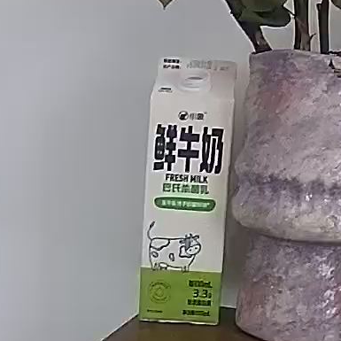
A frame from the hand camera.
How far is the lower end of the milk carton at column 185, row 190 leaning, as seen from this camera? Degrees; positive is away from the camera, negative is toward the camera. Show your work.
Ends: lower column 176, row 321; upper column 197, row 59
Axis, upper to lower (right, down, forward): x=-0.07, y=1.00, z=0.07
Result: 6
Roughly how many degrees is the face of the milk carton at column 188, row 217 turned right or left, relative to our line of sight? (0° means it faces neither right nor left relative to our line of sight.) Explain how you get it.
Normal (right, down, forward): x=-0.10, y=0.06, z=-0.99
Result: 4 degrees left.
